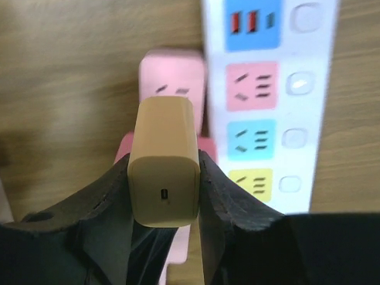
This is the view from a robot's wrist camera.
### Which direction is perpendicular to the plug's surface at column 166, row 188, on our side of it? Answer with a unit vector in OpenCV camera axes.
(0.05, 0.54, -0.84)

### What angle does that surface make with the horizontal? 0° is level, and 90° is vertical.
4 degrees.

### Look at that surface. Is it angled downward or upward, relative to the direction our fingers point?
Up.

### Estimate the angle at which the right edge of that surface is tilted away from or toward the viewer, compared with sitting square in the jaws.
1 degree away.

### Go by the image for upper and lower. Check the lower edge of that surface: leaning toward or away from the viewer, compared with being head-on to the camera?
Away.

